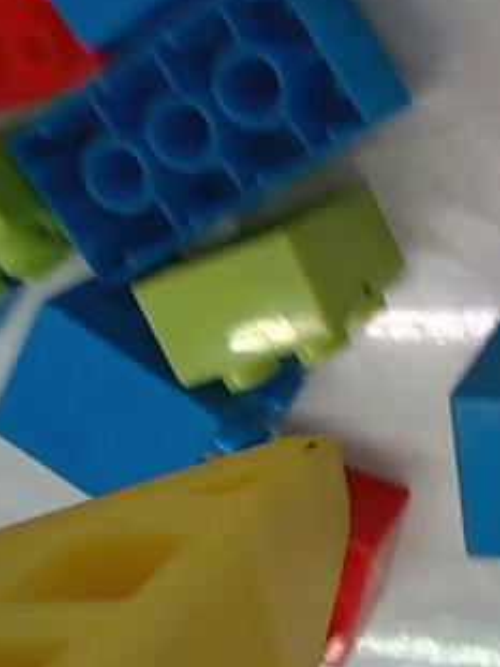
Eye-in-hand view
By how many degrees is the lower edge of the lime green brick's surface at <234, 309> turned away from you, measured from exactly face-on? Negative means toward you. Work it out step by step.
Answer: Normal (right, down, forward): [-0.48, 0.41, -0.77]
Result: 26
